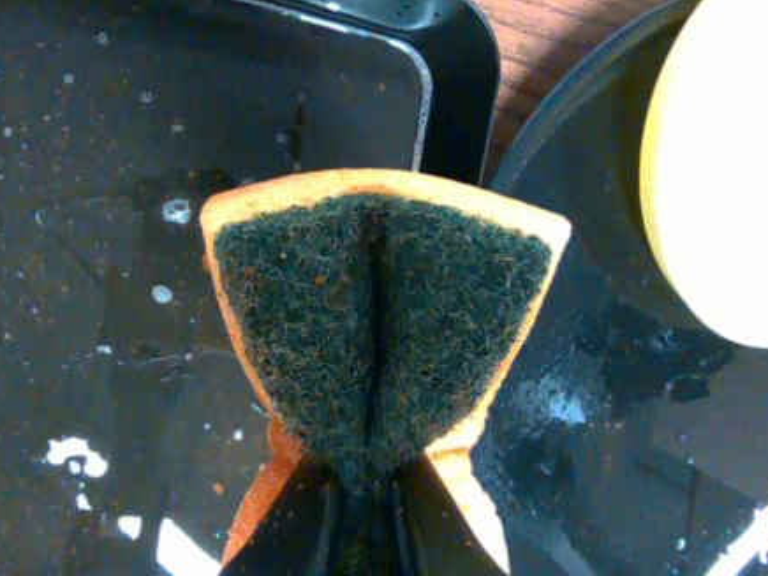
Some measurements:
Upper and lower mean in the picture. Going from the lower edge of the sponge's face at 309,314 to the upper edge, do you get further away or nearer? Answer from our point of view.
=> nearer
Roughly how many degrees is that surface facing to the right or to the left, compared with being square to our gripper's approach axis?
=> to the right by 3 deg
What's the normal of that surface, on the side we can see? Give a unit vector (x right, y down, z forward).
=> x=0.09, y=0.15, z=-0.99
